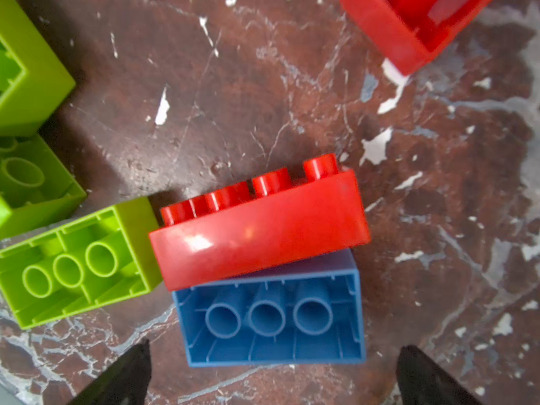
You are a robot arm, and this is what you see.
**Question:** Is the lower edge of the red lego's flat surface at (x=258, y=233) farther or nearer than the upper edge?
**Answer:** farther

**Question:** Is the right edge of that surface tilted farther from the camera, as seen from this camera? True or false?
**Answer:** false

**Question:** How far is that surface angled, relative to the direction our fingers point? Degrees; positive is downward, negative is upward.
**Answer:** -15

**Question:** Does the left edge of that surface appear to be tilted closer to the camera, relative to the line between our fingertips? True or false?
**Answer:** false

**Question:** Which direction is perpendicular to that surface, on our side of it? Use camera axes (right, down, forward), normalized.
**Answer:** (-0.15, 0.19, -0.97)

